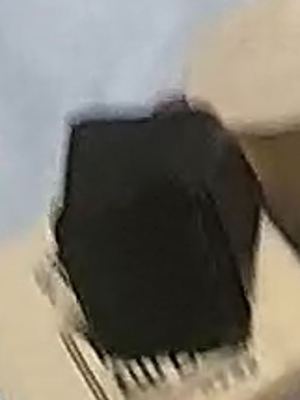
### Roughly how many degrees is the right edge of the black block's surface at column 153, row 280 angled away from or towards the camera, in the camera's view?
Towards by 12°.

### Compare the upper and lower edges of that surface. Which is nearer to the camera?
Upper.

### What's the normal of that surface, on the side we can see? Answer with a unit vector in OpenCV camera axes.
(-0.20, 0.28, -0.94)

